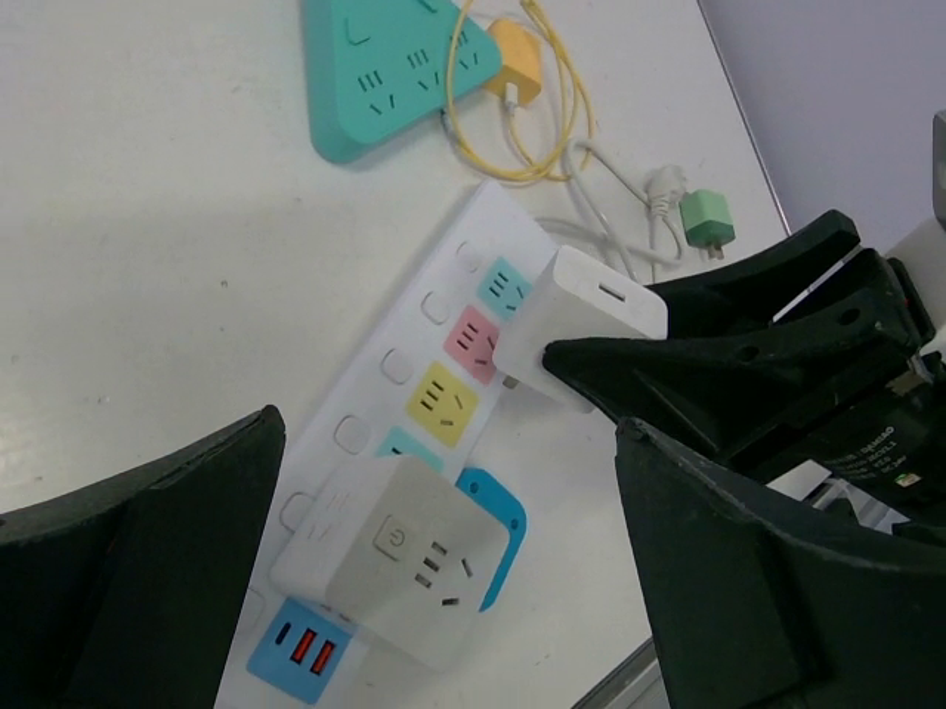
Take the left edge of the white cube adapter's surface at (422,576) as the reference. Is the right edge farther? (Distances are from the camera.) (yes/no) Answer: Yes.
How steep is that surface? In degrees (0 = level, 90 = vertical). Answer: 2 deg.
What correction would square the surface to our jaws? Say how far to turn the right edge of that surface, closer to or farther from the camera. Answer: Turn it 35 deg closer to the camera.
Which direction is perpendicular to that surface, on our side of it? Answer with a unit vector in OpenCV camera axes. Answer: (0.57, -0.21, -0.79)
